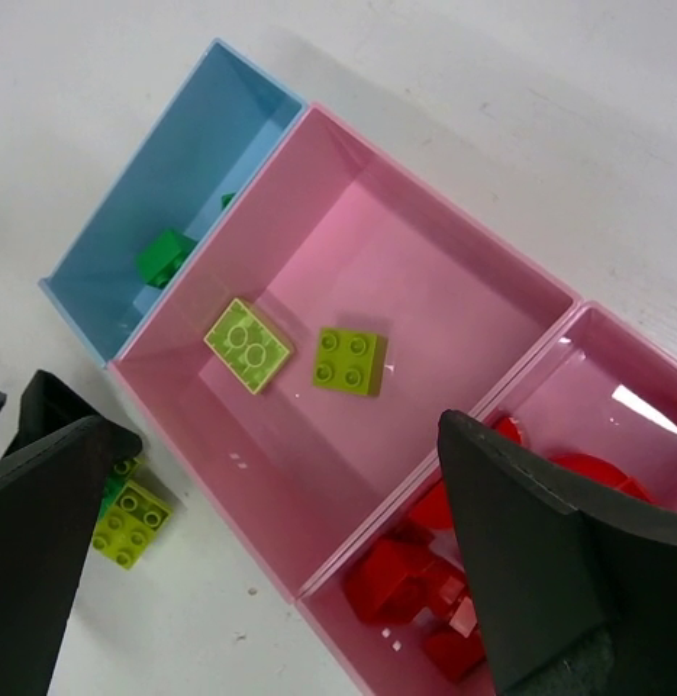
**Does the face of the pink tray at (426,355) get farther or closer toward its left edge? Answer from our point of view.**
Farther.

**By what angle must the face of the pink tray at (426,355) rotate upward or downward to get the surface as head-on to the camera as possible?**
Turn it 6 degrees downward.

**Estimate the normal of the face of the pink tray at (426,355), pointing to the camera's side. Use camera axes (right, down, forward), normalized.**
[-0.37, -0.11, -0.92]

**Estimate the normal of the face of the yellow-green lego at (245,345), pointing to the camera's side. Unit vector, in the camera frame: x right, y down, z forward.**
[-0.30, -0.09, -0.95]

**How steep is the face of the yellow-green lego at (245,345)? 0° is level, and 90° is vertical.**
5 degrees.

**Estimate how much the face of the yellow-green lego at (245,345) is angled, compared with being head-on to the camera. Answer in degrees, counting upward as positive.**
6

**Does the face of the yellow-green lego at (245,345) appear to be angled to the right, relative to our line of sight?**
No.

